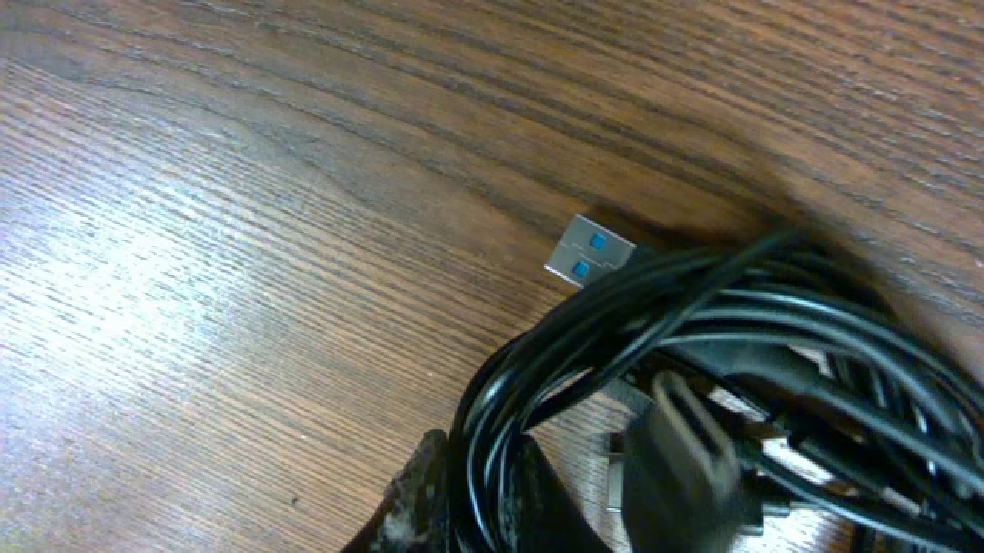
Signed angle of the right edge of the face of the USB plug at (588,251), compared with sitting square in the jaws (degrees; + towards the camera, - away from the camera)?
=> 15
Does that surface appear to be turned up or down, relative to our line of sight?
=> down
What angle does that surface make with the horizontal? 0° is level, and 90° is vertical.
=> 4°
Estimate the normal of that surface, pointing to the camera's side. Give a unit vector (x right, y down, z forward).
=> x=-0.25, y=0.25, z=-0.94
